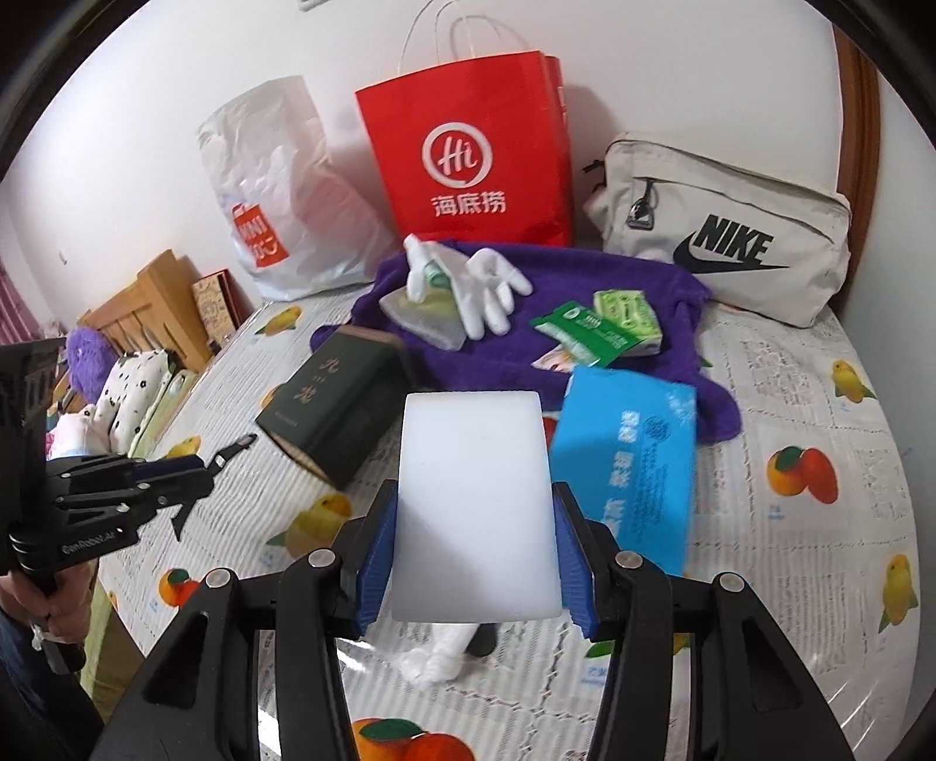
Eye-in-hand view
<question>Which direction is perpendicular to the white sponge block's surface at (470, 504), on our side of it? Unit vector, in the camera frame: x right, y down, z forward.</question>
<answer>x=0.00, y=-0.58, z=-0.81</answer>
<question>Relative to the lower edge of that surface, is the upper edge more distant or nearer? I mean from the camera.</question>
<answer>more distant</answer>
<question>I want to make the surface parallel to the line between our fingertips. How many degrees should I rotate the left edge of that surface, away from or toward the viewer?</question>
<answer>0 degrees</answer>
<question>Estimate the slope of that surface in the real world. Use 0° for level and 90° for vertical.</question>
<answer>13 degrees</answer>
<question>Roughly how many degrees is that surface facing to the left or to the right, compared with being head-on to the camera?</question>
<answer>0 degrees</answer>
